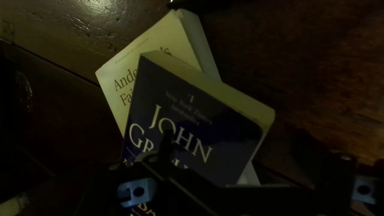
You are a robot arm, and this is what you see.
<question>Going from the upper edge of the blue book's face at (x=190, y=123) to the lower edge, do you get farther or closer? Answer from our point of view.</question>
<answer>farther</answer>
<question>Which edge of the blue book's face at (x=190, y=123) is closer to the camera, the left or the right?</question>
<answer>right</answer>
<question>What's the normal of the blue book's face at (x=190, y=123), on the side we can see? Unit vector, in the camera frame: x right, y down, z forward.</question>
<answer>x=-0.53, y=0.23, z=-0.82</answer>
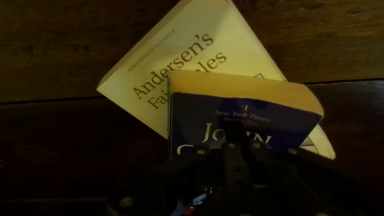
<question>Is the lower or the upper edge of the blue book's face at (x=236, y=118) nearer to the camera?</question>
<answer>upper</answer>
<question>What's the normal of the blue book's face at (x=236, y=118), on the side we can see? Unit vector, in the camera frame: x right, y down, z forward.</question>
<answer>x=-0.09, y=0.62, z=-0.78</answer>
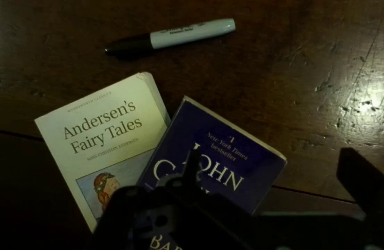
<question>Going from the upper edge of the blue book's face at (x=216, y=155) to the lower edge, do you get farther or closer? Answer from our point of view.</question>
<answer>farther</answer>
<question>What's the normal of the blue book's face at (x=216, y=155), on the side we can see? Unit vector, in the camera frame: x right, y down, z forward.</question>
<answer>x=-0.22, y=0.13, z=-0.97</answer>
